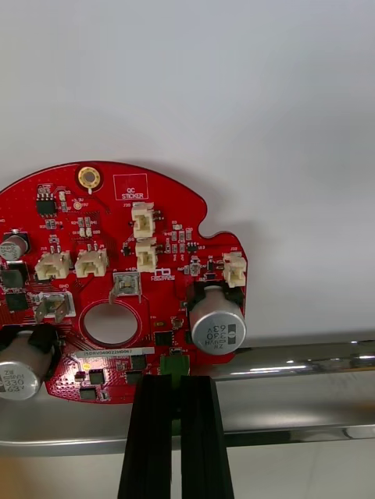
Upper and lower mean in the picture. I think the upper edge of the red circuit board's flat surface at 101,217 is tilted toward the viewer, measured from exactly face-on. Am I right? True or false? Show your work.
Normal (right, down, forward): x=0.09, y=0.45, z=-0.89
Result: True.
